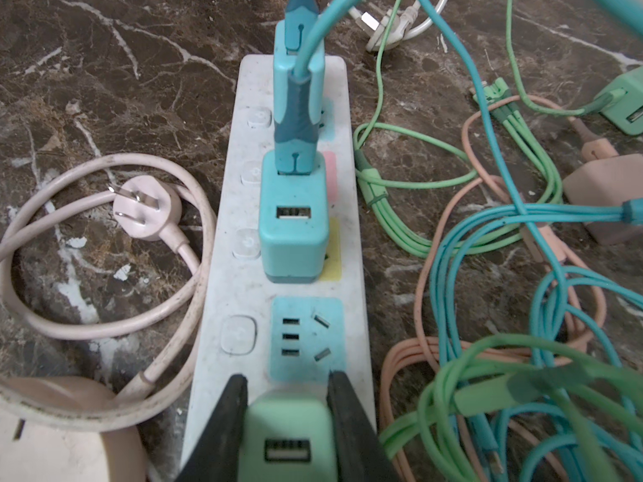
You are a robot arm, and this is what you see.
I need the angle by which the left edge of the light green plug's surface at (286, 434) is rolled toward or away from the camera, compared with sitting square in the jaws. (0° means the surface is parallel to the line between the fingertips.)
3° away

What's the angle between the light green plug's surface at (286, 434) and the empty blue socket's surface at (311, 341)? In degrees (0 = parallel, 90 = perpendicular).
3°

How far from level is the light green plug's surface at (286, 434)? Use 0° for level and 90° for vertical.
3°

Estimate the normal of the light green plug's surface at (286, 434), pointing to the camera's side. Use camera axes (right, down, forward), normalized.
[0.06, -0.44, -0.90]

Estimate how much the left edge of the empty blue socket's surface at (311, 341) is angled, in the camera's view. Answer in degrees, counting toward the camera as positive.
4

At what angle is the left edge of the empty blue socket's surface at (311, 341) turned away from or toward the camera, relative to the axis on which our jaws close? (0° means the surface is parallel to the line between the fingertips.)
1° away

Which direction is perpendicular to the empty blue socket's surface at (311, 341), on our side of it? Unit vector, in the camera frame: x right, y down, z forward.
[0.10, -0.40, -0.91]

